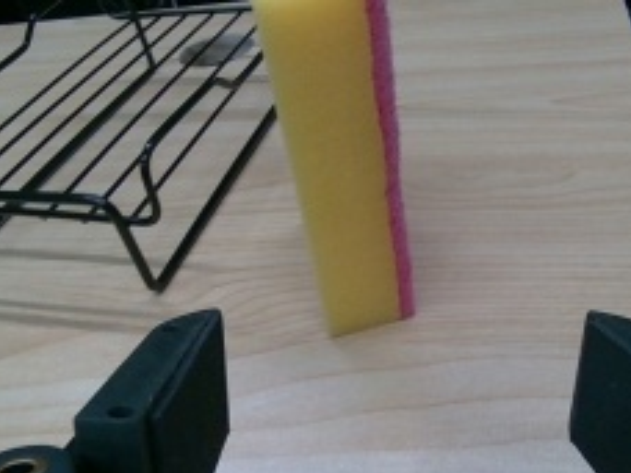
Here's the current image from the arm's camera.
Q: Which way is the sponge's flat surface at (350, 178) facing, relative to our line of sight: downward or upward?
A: Down
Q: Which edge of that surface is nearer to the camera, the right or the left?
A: The left edge
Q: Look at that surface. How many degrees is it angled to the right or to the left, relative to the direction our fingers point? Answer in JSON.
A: {"direction": "right", "degrees": 11}
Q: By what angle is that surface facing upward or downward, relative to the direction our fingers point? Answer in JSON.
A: {"direction": "down", "degrees": 29}
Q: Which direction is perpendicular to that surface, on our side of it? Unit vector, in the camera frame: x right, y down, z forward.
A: x=0.13, y=0.59, z=-0.80
